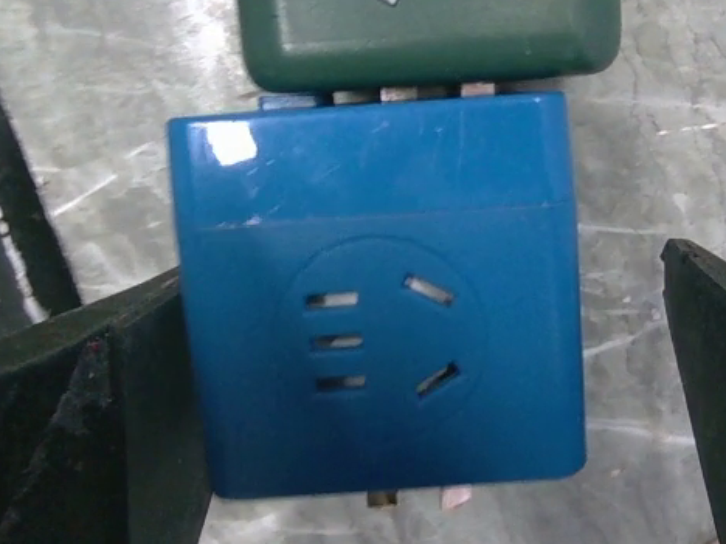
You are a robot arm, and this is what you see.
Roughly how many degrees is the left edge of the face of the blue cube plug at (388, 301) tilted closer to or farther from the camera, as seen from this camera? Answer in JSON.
{"direction": "farther", "degrees": 7}

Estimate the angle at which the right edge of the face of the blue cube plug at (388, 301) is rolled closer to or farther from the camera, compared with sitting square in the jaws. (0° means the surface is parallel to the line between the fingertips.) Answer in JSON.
{"direction": "farther", "degrees": 2}

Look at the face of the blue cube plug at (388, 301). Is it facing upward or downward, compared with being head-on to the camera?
Down

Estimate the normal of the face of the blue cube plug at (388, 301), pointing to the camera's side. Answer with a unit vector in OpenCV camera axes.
[-0.16, 0.27, -0.95]

